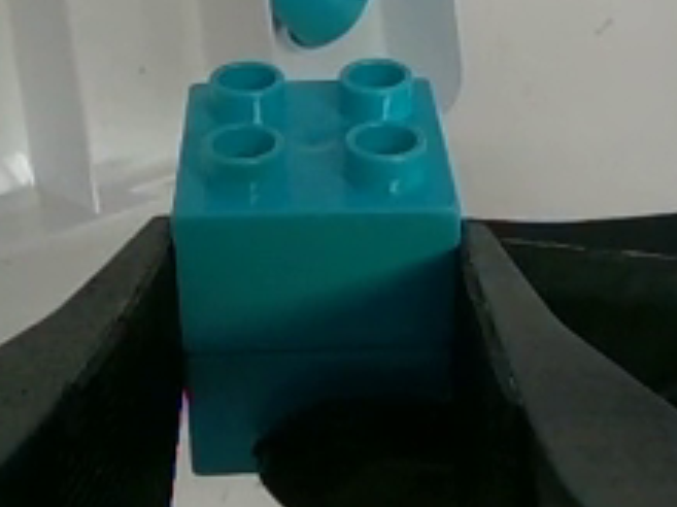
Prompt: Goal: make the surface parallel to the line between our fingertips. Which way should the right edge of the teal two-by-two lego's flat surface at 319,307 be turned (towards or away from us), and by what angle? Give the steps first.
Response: Normal (right, down, forward): [0.07, 0.56, -0.82]
Line between the fingertips: [1.00, 0.01, -0.03]
Result: Turn it 6 degrees towards us

